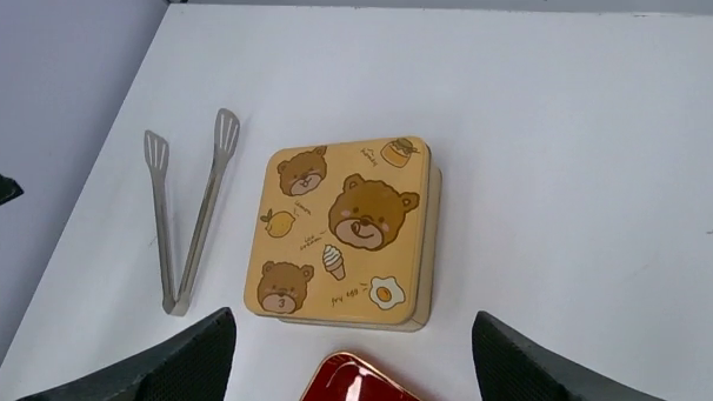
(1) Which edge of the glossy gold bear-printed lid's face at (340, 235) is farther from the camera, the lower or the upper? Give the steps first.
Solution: Normal (right, down, forward): x=-0.40, y=-0.38, z=-0.83
Result: the upper edge
